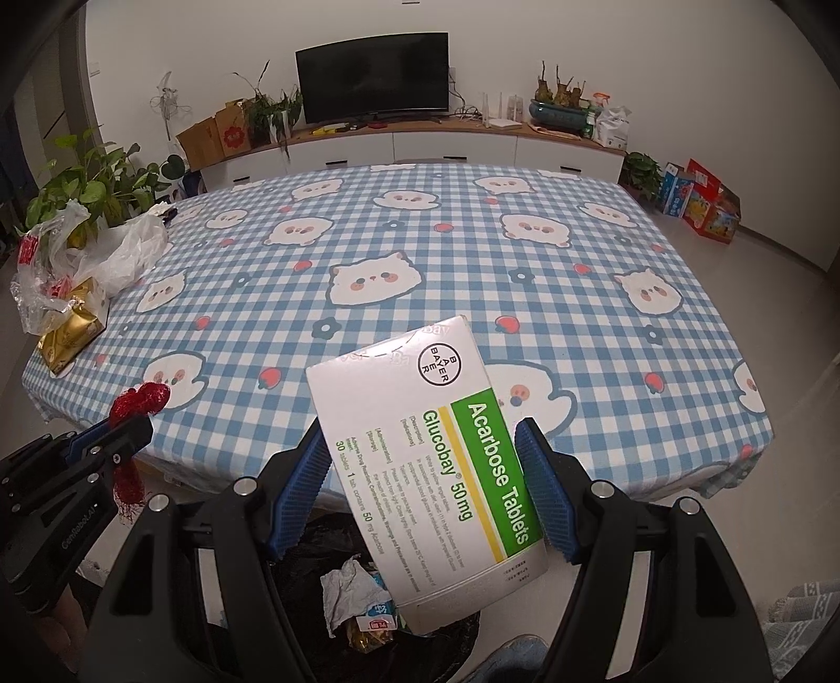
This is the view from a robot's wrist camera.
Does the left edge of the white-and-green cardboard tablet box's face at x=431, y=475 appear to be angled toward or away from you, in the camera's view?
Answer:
toward
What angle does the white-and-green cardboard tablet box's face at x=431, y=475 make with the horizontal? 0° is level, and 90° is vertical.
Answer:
26°
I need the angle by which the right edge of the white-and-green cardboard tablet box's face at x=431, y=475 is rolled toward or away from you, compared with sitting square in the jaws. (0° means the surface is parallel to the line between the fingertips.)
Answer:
away by 8°
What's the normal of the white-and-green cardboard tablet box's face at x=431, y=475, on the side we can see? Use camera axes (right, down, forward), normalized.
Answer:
x=0.11, y=-0.26, z=-0.96
